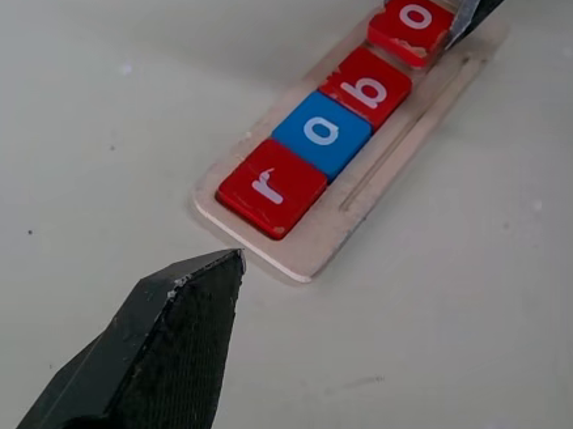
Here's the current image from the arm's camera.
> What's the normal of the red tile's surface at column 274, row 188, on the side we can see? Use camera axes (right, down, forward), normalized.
(0.04, -0.43, -0.90)
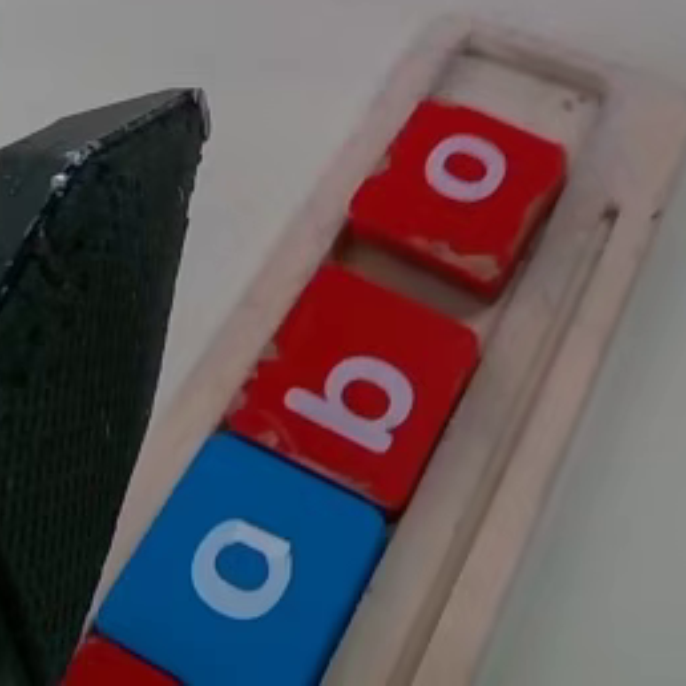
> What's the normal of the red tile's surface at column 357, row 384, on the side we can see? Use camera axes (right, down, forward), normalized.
(-0.05, -0.43, -0.90)
